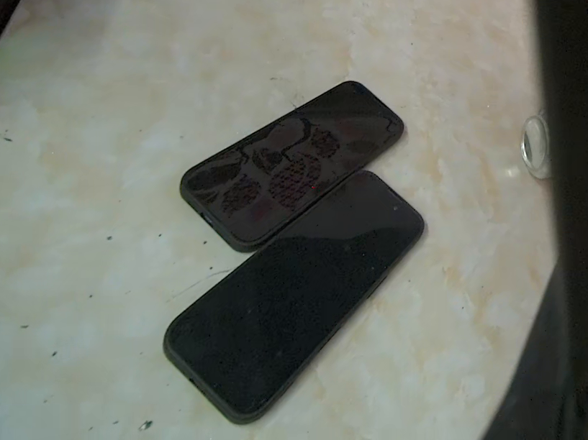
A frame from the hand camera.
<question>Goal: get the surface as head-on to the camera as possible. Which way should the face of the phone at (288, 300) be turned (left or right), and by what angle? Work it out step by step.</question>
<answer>Normal (right, down, forward): (0.14, -0.50, -0.85)
Result: turn it left by 8°</answer>
